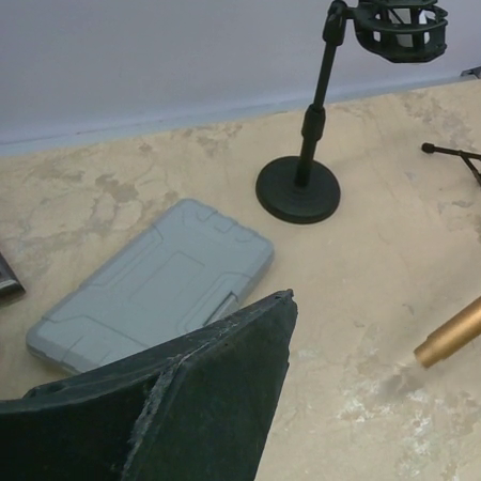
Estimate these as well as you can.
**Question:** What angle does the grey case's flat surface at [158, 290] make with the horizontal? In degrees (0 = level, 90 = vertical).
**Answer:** 1°.

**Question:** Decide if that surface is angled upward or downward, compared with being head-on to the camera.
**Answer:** Upward.

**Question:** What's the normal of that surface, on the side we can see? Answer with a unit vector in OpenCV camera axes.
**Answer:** [0.05, -0.55, -0.83]

